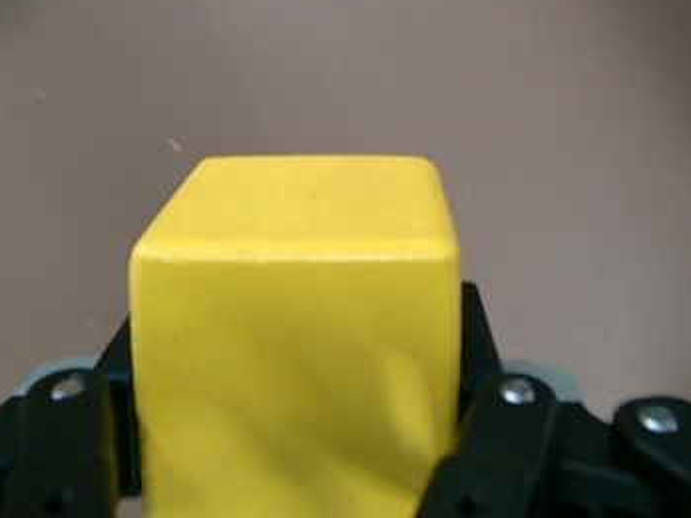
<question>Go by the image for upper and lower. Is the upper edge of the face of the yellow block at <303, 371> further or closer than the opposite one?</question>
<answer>closer</answer>
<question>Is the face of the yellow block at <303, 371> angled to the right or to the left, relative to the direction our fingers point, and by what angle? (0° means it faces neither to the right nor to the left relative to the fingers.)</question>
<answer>1 degree left</answer>
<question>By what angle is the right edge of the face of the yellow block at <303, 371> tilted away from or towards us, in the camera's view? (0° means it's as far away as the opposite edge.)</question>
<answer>5 degrees towards</answer>
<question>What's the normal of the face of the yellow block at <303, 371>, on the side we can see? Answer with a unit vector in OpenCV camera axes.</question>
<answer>[-0.03, 0.37, -0.93]</answer>
